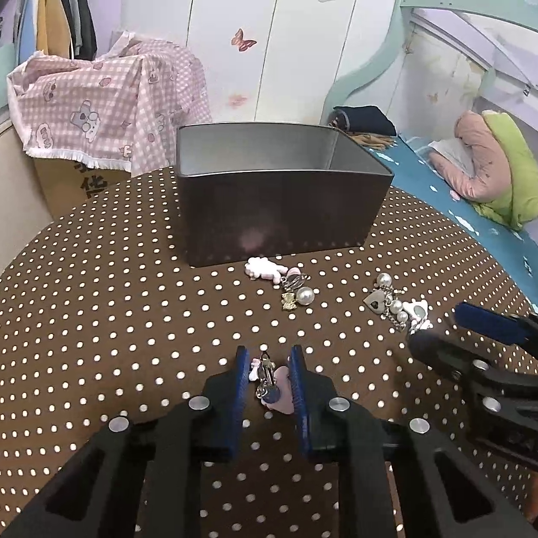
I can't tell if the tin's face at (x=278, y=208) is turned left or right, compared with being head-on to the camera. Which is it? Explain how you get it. Normal (right, down, forward): (0.29, 0.73, -0.62)
Result: Right
